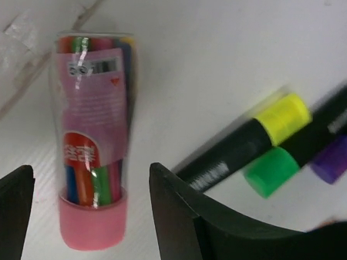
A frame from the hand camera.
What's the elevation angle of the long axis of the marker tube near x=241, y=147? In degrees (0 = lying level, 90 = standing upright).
0°
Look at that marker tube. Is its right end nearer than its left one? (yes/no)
No
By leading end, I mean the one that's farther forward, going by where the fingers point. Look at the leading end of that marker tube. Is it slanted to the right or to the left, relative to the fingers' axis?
To the right
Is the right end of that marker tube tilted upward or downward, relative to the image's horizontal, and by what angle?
35° upward
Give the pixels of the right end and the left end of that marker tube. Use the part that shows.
x=304, y=103 and x=185, y=186
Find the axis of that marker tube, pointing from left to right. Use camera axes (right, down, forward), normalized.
[0.80, -0.57, 0.17]
